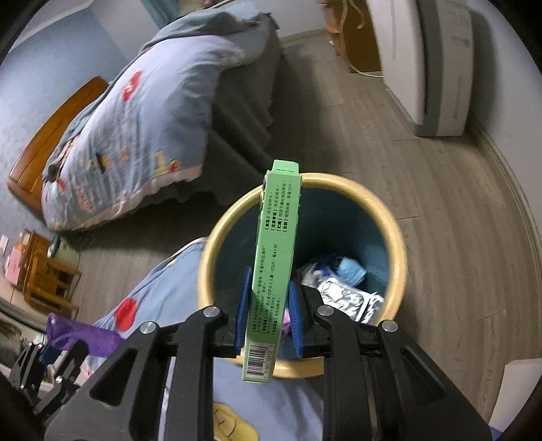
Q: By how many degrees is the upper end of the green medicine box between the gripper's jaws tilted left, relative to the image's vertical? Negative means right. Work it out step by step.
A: Ends: upper (286, 160); lower (254, 382)
Result: -8
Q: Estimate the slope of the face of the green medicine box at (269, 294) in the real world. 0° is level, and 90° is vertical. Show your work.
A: Normal (right, down, forward): [0.04, 0.02, -1.00]
Up: [-0.36, -0.49, -0.80]
Result: 39 degrees.
